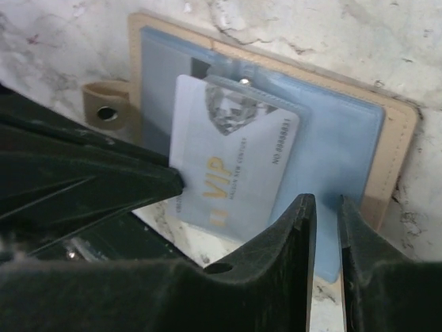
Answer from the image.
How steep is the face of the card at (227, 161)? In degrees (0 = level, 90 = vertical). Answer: 21°.
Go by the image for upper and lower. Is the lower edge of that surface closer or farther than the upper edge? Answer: Farther.
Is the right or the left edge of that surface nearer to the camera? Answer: The right edge.
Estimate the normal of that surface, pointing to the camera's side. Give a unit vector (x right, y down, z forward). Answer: x=-0.37, y=0.51, z=-0.77
